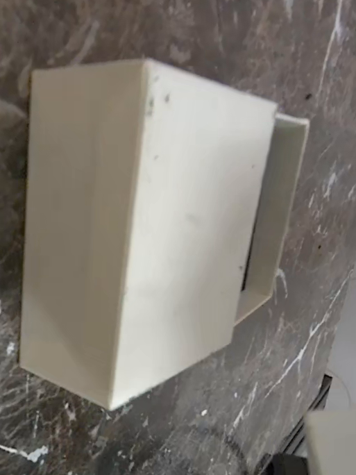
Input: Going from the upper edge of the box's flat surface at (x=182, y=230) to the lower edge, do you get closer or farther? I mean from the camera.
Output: farther
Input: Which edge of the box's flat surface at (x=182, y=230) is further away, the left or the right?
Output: the right edge
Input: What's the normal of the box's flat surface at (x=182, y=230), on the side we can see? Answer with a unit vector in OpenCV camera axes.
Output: x=0.88, y=0.16, z=-0.45
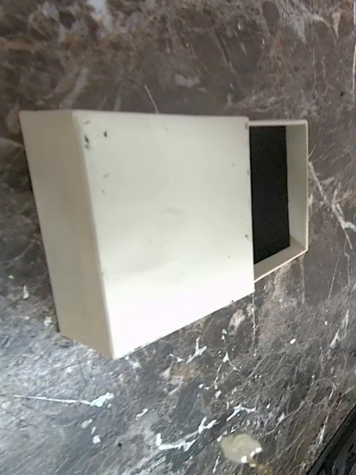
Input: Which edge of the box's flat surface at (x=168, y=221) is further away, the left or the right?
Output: the right edge
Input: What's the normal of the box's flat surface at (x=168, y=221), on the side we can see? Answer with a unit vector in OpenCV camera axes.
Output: x=0.65, y=0.12, z=-0.75
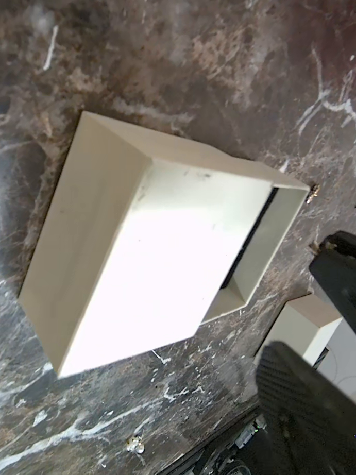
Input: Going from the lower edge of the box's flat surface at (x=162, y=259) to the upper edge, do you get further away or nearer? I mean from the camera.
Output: nearer
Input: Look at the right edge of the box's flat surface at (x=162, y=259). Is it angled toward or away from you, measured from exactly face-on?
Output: away from me
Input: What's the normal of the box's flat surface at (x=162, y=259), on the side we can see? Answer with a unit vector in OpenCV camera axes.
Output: x=0.68, y=0.54, z=-0.49
